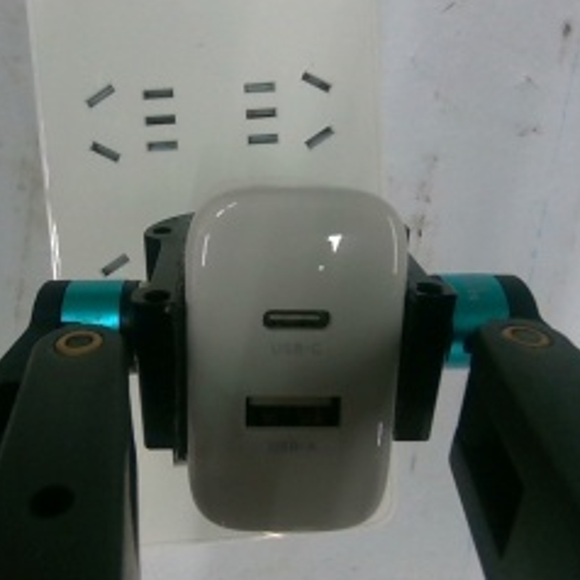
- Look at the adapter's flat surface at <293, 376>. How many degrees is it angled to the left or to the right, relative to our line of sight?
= right by 6°
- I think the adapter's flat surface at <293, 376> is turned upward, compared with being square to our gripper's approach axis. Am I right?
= yes
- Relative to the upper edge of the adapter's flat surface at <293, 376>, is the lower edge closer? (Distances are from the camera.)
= no
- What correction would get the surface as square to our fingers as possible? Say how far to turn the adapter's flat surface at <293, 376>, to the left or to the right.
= turn it right by 1°
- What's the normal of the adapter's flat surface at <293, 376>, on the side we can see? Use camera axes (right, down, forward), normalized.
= (0.10, 0.18, -0.98)
